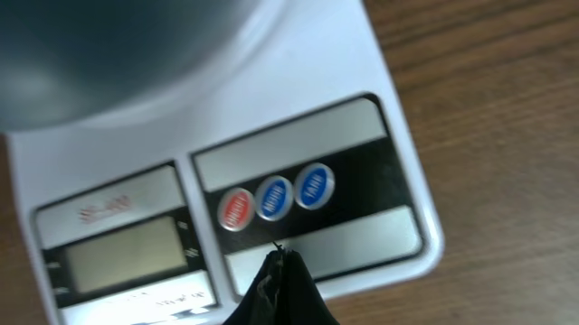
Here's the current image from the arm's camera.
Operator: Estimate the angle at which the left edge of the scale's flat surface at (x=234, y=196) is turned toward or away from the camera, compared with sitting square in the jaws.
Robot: Away by 10 deg.
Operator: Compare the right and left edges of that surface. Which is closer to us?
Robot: Right.
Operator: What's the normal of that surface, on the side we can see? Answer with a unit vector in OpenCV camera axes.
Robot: [-0.18, -0.01, -0.98]
